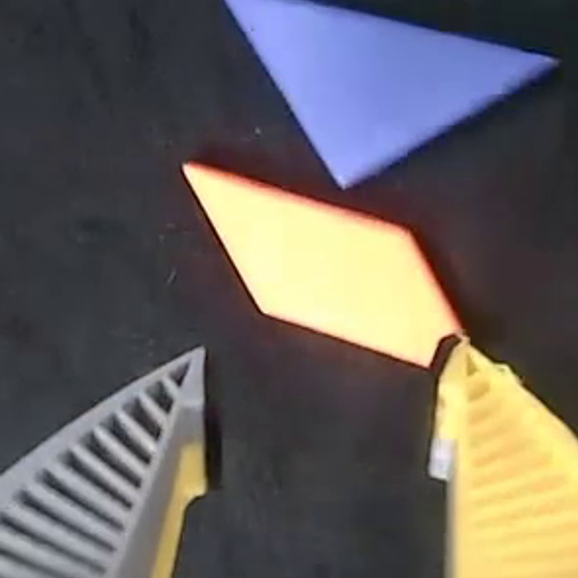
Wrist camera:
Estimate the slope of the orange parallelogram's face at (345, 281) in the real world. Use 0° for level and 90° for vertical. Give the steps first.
Normal (right, down, forward): x=-0.14, y=0.34, z=-0.93
Up: x=-0.13, y=0.26, z=-0.96
Result: 5°.
